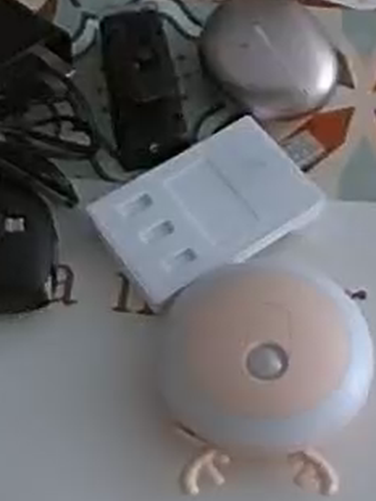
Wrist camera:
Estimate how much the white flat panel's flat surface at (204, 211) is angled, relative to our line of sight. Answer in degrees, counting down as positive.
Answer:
-28
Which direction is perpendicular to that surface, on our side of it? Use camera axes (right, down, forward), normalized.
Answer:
x=-0.02, y=-0.44, z=-0.90
